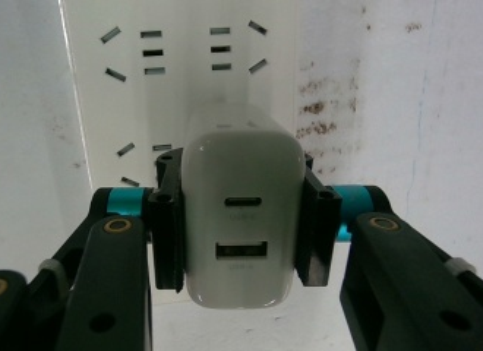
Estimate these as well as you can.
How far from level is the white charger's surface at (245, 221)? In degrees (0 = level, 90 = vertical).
5°
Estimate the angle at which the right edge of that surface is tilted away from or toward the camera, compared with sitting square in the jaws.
2° away
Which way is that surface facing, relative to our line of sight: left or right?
right
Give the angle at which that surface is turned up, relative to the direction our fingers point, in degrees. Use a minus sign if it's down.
-1
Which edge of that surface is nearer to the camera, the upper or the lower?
upper
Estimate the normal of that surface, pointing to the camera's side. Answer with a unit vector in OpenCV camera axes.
[0.16, 0.32, -0.93]
